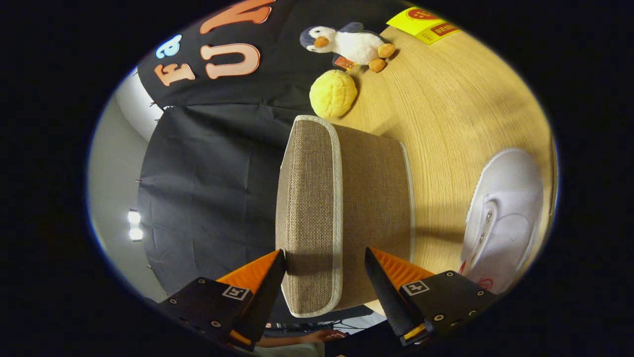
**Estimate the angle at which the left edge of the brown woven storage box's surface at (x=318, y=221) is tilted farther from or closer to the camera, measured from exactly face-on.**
closer to the camera by 13 degrees

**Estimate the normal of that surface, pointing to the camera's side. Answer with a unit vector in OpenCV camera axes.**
(0.21, -0.26, -0.94)

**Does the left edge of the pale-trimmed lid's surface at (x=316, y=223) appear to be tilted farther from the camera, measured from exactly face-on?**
no

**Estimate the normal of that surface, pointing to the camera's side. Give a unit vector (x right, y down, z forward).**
(0.20, -0.26, -0.94)

